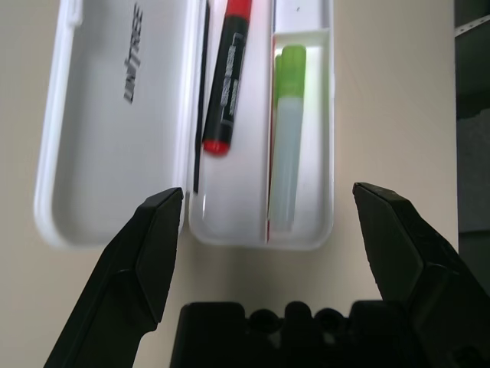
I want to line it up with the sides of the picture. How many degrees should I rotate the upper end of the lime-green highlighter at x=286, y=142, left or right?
Turn it left by 5°
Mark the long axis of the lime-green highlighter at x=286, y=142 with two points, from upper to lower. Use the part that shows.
x=294, y=45 and x=279, y=231
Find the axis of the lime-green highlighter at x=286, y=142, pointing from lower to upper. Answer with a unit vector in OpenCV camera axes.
[0.08, -1.00, 0.01]
